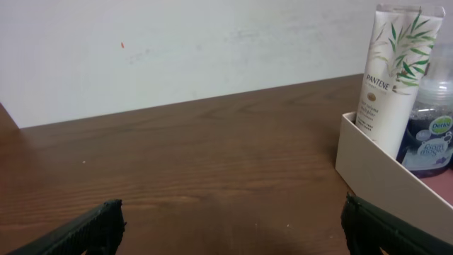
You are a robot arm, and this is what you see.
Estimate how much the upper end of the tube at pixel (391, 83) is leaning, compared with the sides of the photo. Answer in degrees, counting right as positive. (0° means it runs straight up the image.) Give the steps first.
Ends: upper (407, 1); lower (377, 154)
Result: 11
